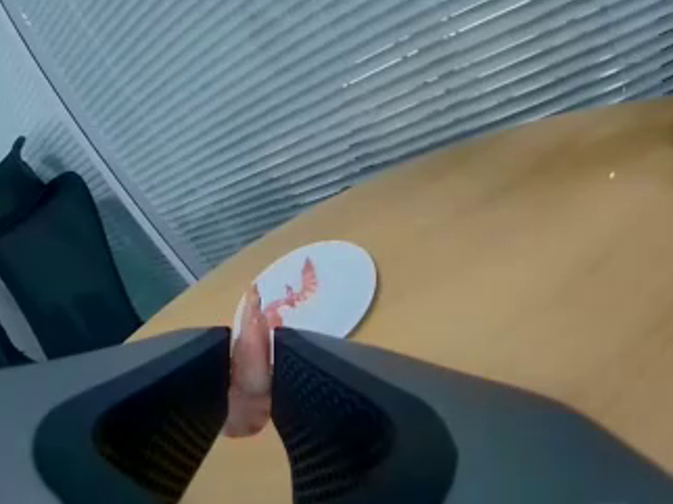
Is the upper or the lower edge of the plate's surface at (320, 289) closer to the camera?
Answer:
Lower.
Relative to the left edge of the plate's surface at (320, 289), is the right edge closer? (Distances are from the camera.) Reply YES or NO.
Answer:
YES
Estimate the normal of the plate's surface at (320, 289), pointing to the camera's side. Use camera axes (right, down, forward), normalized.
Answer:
x=-0.43, y=-0.68, z=-0.59
